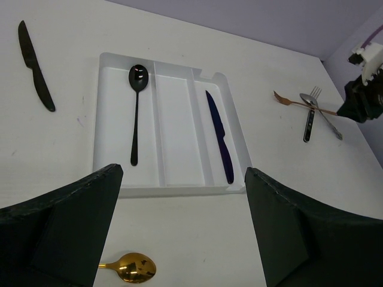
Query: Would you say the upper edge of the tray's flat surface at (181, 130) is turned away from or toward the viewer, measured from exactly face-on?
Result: away
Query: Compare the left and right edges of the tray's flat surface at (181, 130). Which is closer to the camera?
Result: left
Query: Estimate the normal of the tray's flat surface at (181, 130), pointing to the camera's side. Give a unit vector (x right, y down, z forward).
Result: [0.35, -0.49, -0.80]
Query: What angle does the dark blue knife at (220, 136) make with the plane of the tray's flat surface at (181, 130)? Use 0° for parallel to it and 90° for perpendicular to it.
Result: 0°
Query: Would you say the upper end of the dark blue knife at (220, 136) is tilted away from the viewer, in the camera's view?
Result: yep
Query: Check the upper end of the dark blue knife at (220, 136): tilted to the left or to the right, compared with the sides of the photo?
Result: left
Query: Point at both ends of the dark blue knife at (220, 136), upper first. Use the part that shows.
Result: (208, 90) and (232, 183)
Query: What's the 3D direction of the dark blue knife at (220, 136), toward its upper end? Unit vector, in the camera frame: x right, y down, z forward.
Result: [-0.16, -0.87, 0.47]
